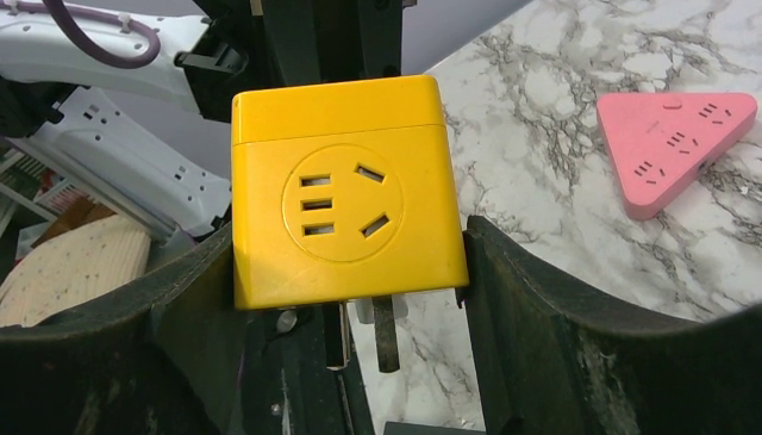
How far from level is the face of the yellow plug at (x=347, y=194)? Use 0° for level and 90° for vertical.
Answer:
40 degrees
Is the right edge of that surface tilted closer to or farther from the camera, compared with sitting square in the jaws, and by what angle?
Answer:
1 degree farther
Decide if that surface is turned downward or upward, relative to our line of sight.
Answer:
up
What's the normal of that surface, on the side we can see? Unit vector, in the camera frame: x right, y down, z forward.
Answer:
[0.00, -0.22, -0.98]
